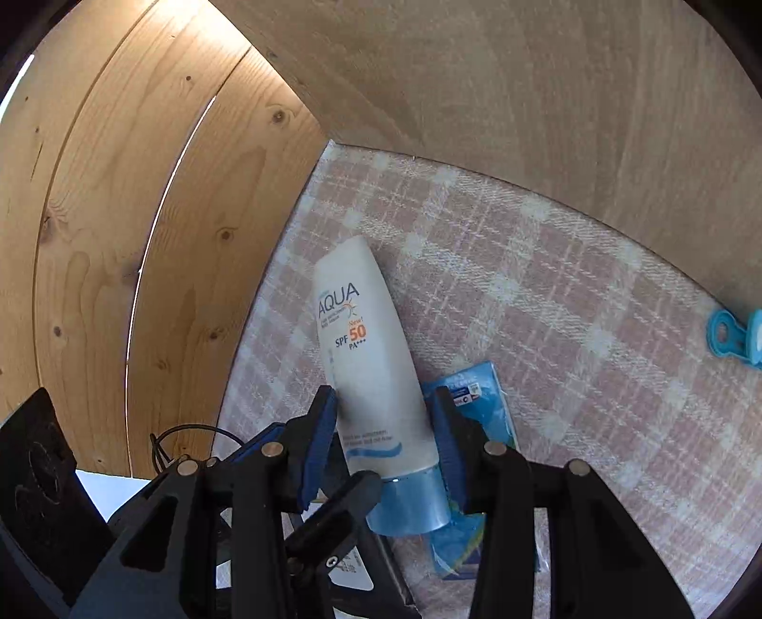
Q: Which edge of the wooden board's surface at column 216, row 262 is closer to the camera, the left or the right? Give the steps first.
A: Normal (right, down, forward): [0.62, 0.42, -0.66]
Result: The left edge.
